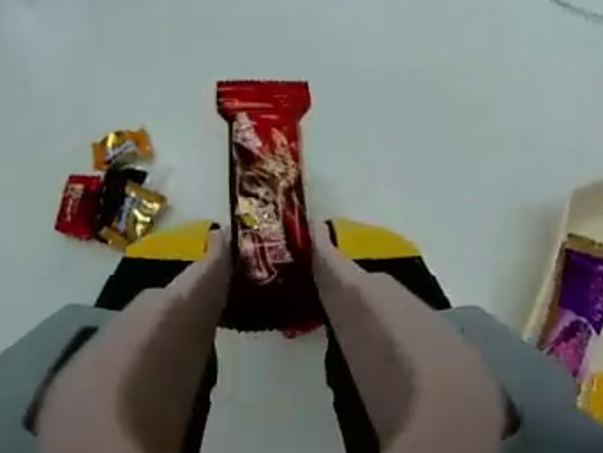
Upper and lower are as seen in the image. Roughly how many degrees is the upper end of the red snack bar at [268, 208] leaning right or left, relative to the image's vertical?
3° left
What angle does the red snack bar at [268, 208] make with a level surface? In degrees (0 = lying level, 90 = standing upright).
4°
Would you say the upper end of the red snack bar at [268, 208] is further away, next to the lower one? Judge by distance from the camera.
yes
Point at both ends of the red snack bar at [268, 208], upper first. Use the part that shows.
[262, 80] and [274, 334]
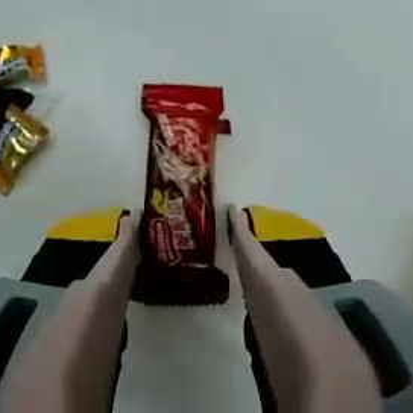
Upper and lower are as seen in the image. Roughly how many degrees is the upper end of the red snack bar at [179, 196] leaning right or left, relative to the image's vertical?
2° right
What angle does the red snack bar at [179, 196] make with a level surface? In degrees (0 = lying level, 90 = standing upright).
1°
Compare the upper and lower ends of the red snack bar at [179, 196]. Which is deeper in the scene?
upper
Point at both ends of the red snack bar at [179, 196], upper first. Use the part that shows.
[184, 86] and [175, 305]
